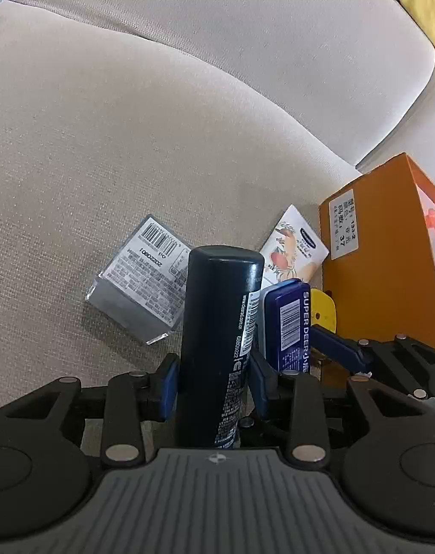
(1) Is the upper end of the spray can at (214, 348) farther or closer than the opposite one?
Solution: closer
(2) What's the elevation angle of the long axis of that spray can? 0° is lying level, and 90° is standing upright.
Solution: 34°
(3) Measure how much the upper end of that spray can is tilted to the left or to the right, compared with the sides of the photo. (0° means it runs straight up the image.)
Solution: 9° right
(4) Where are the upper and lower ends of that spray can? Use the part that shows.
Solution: (230, 246) and (198, 450)
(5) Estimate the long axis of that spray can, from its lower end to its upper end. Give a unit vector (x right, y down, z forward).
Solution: (0.15, -0.97, -0.21)
